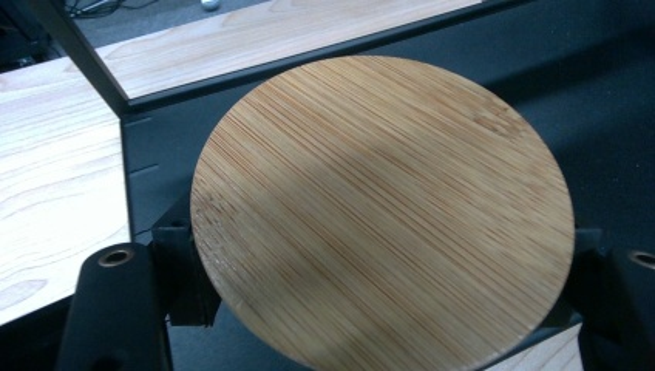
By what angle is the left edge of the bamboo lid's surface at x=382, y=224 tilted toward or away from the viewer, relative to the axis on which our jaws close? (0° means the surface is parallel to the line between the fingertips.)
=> away from the viewer by 2 degrees
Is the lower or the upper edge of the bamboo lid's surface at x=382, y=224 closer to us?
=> the lower edge
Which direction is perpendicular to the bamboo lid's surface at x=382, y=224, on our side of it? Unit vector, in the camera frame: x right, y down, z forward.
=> [-0.03, -0.43, -0.90]
